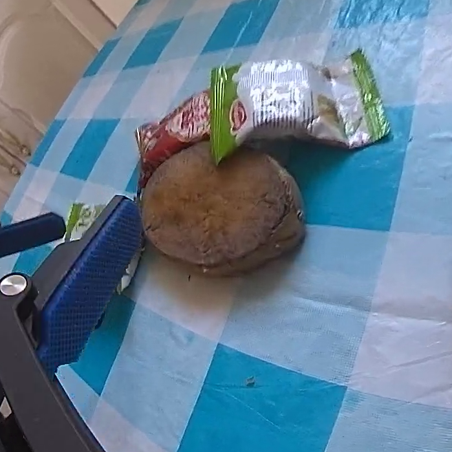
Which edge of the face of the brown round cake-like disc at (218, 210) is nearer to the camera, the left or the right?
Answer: Right
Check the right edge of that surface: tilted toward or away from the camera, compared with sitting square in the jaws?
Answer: Toward
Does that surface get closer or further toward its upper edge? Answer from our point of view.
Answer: Further
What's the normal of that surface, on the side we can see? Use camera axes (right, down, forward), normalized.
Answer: [-0.63, -0.33, -0.71]
